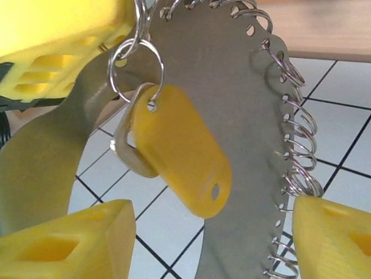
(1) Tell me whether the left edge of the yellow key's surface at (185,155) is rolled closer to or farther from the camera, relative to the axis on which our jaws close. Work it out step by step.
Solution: Normal (right, down, forward): (0.59, -0.02, -0.80)
Line between the fingertips: (1.00, -0.01, -0.08)
Result: closer to the camera
